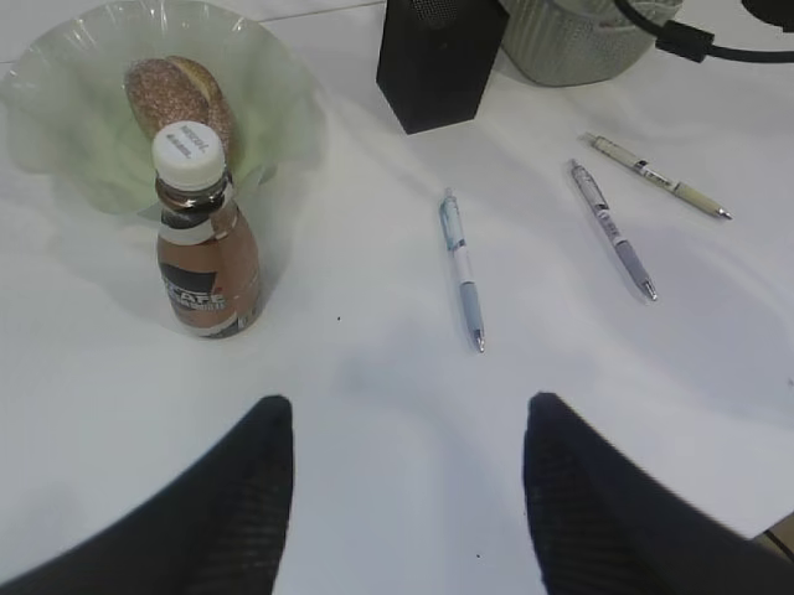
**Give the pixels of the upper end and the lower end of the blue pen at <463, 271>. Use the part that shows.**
<444, 189> and <482, 352>

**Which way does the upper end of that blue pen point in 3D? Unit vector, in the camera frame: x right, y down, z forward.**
[-0.14, -0.87, 0.47]

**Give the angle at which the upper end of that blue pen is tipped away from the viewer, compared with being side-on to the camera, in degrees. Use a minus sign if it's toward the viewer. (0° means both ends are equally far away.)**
30

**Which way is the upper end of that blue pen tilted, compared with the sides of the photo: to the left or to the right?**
Left

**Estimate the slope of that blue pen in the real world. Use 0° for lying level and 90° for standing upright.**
1°

